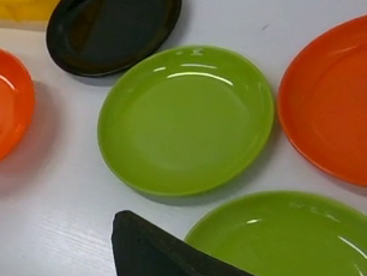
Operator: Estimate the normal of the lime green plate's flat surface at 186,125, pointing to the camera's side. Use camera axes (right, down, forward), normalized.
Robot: (-0.20, -0.43, -0.88)
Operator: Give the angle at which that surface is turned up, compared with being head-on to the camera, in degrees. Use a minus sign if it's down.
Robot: 27
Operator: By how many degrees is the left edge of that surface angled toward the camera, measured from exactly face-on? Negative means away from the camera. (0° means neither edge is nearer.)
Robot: -13
